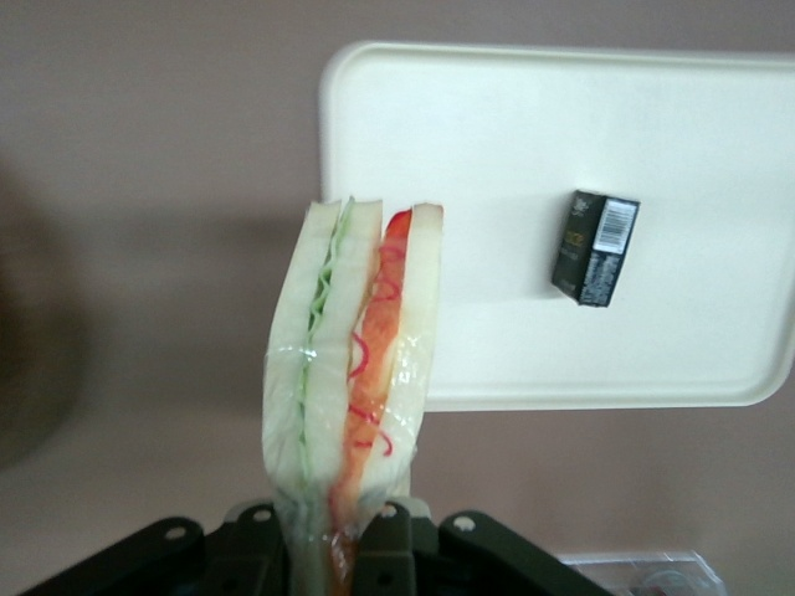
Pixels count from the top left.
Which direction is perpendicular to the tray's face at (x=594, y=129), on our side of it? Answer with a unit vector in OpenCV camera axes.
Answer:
(0.05, 0.29, -0.96)
